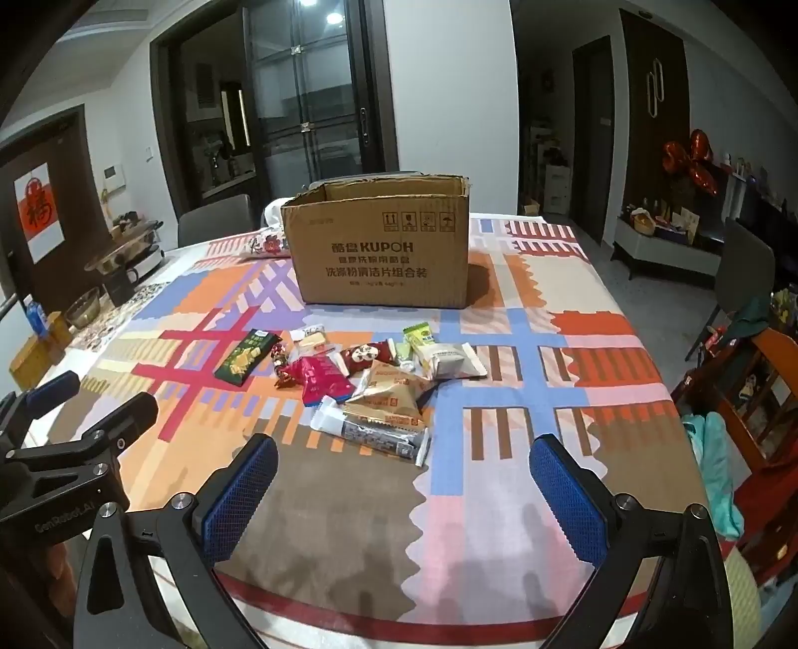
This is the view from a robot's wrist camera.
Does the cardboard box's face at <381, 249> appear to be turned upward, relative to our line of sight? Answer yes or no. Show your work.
Normal (right, down, forward): (-0.20, 0.61, -0.77)
Result: No
